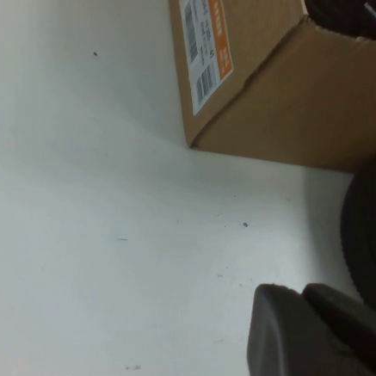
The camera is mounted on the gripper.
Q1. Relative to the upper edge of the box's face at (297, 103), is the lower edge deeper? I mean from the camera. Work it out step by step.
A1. Normal (right, down, forward): [0.08, 0.90, -0.42]
Result: yes

